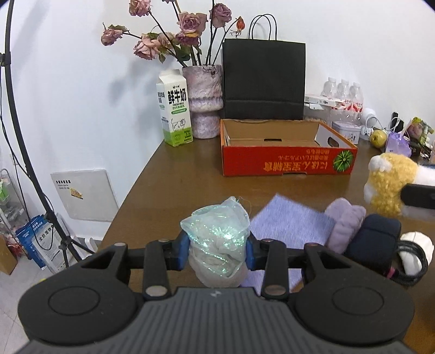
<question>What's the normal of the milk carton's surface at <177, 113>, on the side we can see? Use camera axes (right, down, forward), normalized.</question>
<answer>[0.58, 0.38, -0.72]</answer>
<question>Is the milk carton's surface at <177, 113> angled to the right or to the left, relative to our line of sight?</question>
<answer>To the right.</answer>
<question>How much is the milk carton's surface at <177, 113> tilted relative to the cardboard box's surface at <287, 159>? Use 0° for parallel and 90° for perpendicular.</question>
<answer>36 degrees.</answer>
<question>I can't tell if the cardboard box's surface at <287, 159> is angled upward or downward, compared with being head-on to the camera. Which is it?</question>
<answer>Downward.</answer>
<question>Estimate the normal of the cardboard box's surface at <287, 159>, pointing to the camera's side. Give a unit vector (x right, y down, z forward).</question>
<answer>[-0.01, 0.54, -0.84]</answer>
